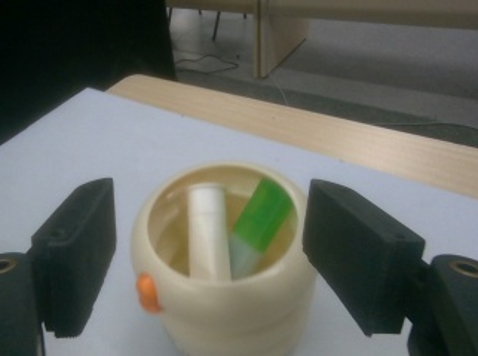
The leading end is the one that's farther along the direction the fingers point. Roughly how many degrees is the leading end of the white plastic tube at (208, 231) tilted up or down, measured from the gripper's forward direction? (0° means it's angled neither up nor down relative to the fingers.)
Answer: 40° up.
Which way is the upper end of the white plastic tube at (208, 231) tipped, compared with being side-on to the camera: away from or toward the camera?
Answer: Away.
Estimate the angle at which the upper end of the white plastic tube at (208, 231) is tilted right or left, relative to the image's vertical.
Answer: 4° left.
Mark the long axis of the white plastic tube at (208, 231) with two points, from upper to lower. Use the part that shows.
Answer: (205, 183) and (211, 281)
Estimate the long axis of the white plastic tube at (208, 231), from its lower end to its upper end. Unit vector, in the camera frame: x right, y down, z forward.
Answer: (-0.11, -0.84, 0.53)
